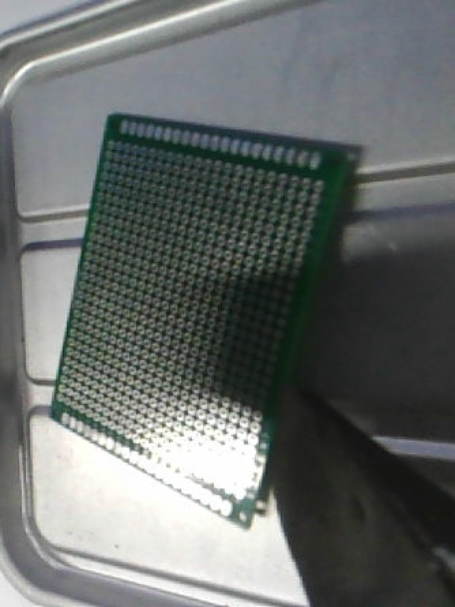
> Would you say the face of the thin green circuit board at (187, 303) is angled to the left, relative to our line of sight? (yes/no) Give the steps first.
Normal (right, down, forward): x=-0.45, y=0.07, z=-0.89
Result: yes
